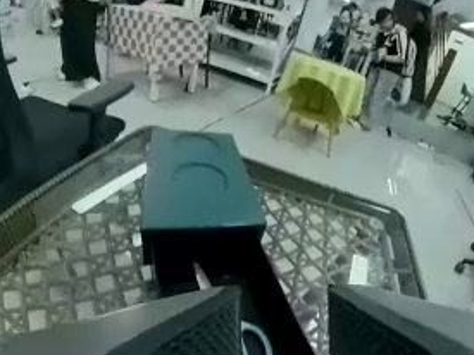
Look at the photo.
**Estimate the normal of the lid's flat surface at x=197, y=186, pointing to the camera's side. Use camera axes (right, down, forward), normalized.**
(0.16, -0.80, -0.58)

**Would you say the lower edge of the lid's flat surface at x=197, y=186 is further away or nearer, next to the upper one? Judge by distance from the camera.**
nearer

